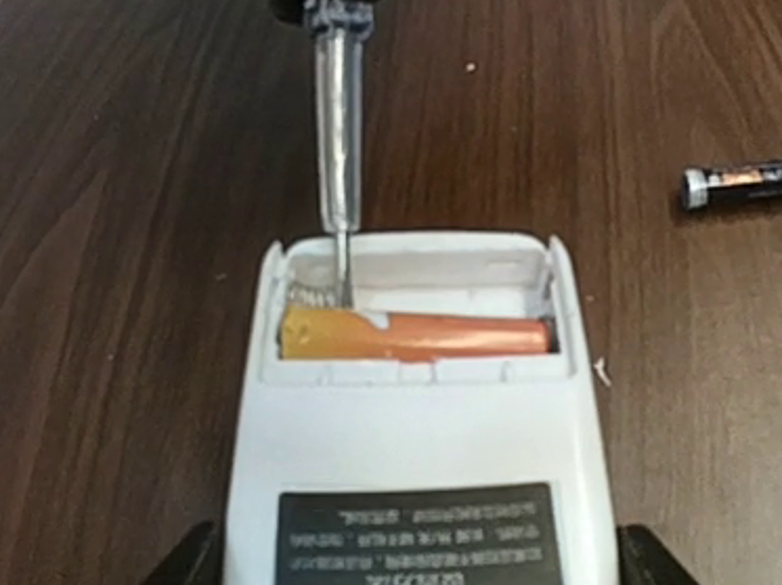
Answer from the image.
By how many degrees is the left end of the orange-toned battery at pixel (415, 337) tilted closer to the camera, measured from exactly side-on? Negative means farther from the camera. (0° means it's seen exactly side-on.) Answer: -2
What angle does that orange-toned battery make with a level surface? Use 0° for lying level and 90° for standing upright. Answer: 7 degrees
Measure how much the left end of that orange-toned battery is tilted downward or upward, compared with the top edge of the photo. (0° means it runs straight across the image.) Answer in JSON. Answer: {"direction": "up", "degrees": 1}
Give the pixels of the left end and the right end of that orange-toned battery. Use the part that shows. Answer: (279, 332) and (550, 339)
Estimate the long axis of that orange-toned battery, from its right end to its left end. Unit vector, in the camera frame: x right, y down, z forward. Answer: x=-1.00, y=-0.03, z=0.07
